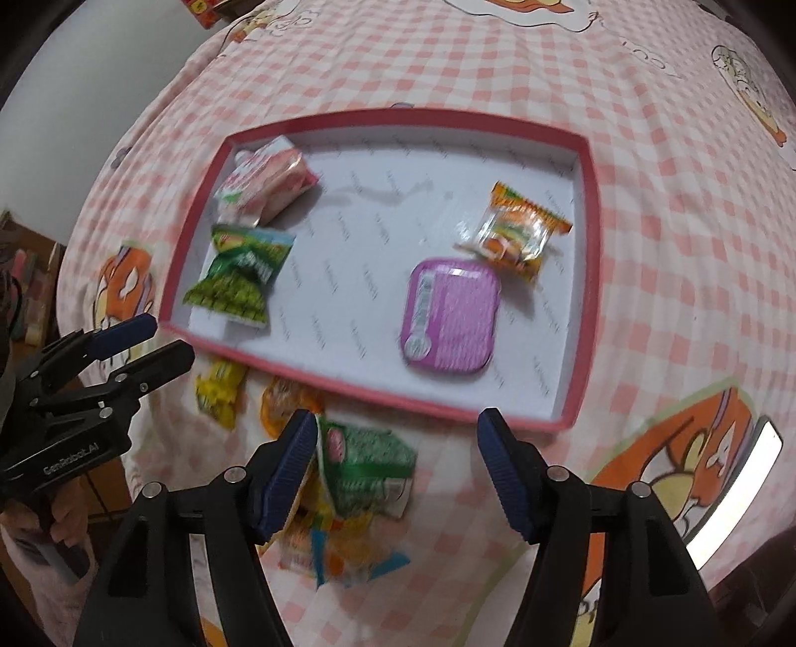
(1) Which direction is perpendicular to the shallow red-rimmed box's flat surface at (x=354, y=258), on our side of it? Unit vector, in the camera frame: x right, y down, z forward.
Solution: x=-0.21, y=-0.14, z=-0.97
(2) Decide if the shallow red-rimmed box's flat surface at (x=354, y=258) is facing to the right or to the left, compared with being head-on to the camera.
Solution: To the left
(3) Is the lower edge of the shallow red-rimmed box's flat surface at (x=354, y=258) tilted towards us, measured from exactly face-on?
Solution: Yep
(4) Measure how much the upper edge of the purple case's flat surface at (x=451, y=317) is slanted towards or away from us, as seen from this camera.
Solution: 8 degrees away from us
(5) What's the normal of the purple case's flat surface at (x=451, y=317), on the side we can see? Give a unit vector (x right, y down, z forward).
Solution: x=-0.21, y=-0.11, z=-0.97
